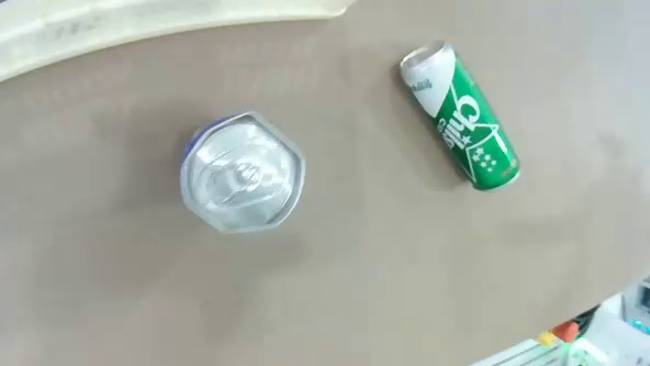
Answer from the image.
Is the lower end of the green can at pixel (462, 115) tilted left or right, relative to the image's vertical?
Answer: right
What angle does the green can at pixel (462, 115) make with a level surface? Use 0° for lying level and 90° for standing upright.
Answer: 2°
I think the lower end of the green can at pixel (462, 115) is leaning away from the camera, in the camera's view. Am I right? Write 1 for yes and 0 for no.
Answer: 1
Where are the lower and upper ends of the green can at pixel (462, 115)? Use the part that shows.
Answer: (502, 186) and (416, 48)
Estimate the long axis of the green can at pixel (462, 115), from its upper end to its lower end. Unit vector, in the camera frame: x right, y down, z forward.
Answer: [0.62, 0.74, 0.26]
